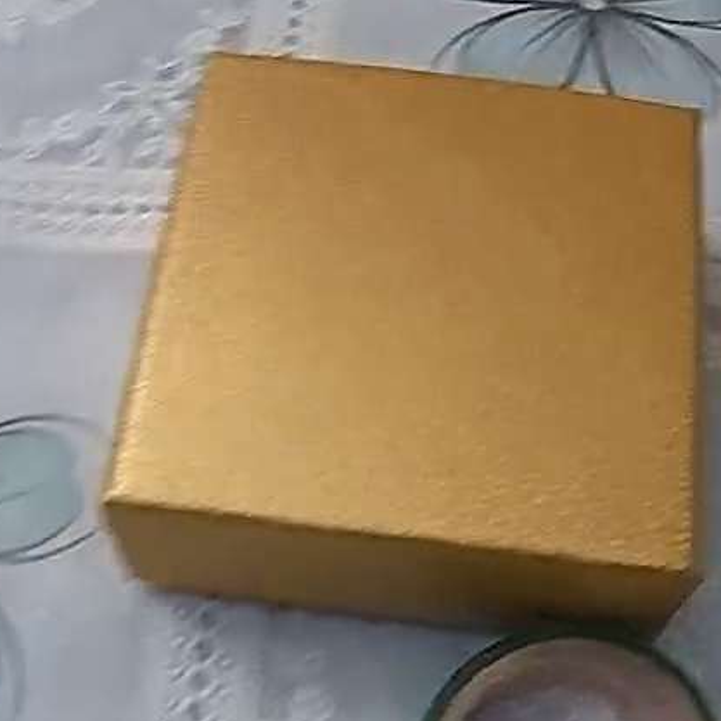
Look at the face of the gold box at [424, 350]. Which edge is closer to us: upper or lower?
lower
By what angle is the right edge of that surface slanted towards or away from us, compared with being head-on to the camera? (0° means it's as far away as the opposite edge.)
4° away
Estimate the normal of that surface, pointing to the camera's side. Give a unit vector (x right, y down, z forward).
[0.02, -0.46, -0.89]
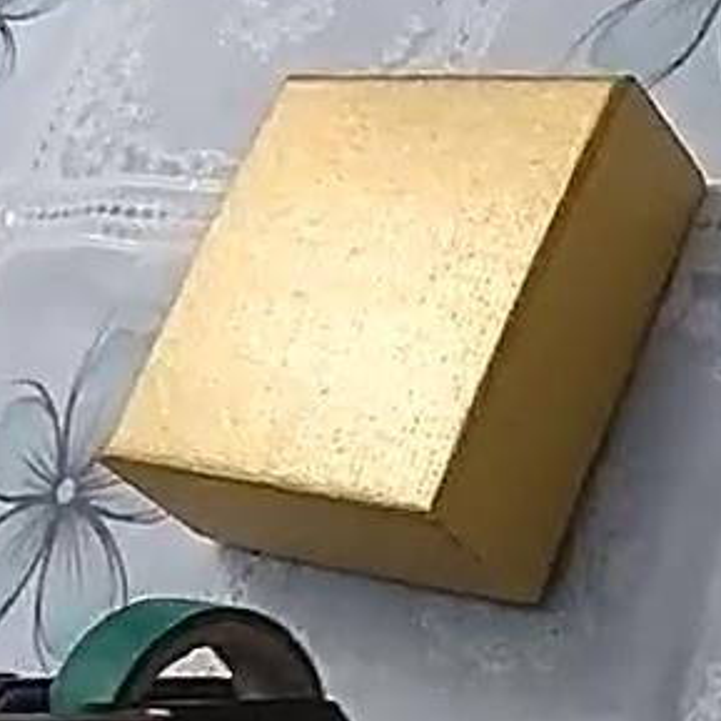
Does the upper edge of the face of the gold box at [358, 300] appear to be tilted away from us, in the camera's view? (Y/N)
Y
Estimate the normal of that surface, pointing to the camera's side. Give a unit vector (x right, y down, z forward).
[-0.55, -0.48, -0.68]
